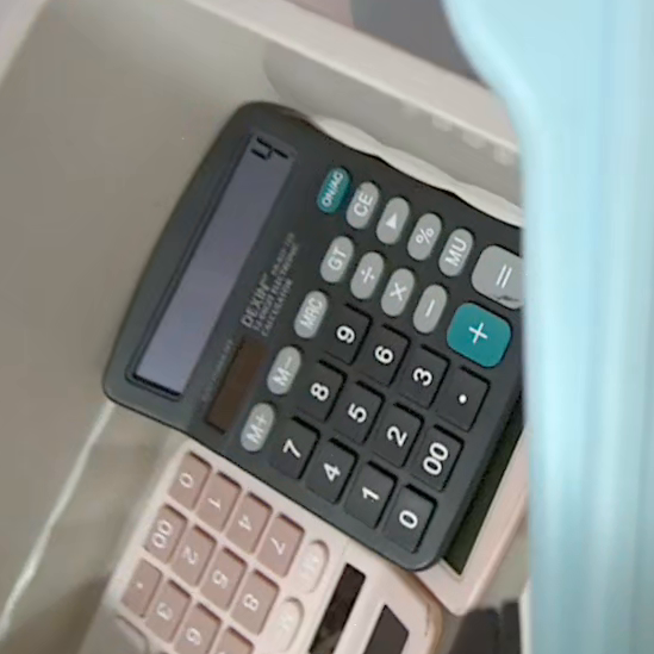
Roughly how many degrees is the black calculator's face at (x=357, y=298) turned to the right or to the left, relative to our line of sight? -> 23° left
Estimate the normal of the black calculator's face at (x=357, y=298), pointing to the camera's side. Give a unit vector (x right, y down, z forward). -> x=-0.42, y=-0.03, z=-0.91
